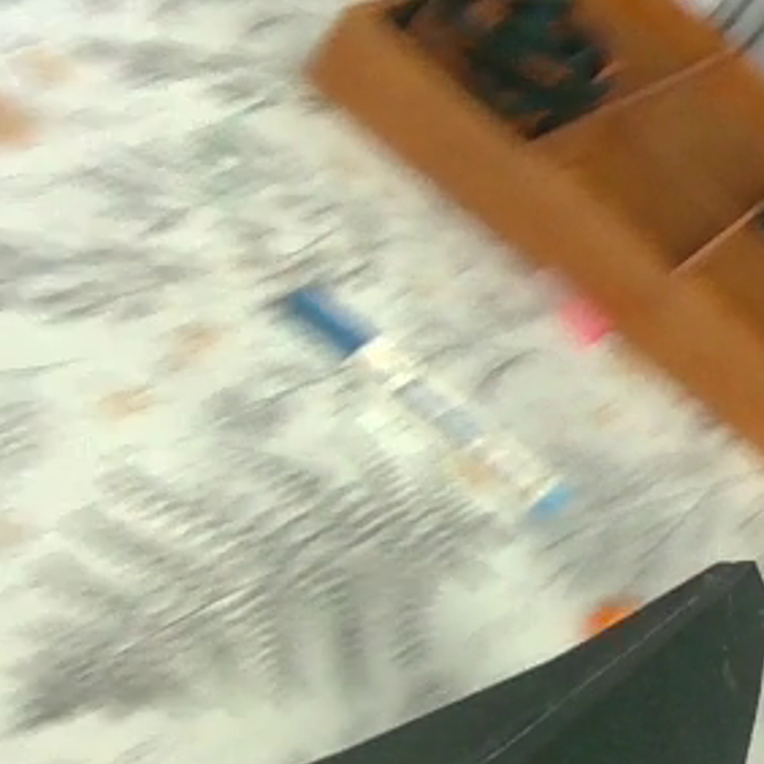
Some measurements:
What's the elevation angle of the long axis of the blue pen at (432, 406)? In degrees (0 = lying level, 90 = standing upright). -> 2°.
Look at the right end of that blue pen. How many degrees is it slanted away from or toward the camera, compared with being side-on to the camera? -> Toward by 9°.
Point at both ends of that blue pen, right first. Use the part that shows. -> (556, 513) and (296, 288)
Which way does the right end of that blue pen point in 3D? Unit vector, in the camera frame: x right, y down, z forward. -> (0.70, 0.69, -0.18)
